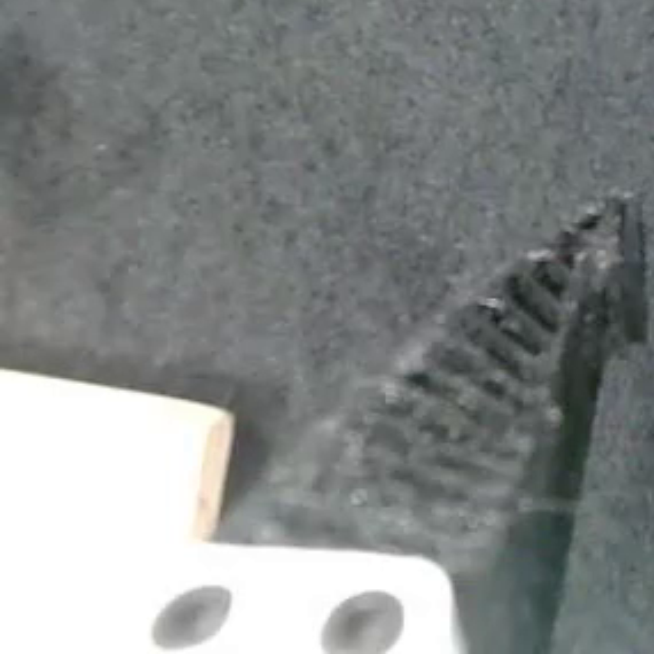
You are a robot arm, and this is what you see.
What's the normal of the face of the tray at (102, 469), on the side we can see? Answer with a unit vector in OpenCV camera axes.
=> x=-0.34, y=0.19, z=-0.92
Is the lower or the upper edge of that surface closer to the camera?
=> Upper
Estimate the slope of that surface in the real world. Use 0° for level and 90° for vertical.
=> 2°
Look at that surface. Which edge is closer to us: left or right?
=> Right
